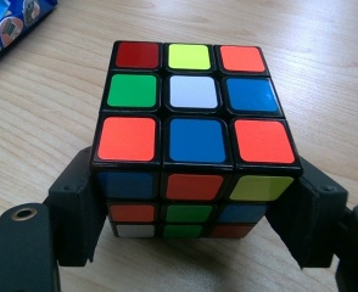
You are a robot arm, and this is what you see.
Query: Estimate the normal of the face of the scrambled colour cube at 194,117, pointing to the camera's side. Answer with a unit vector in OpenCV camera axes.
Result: (0.10, -0.54, -0.84)
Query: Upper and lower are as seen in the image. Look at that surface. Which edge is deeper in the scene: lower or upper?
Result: upper
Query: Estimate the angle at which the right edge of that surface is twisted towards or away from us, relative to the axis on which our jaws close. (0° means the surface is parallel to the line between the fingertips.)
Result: 2 degrees away
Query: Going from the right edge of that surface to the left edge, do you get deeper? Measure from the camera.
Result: no
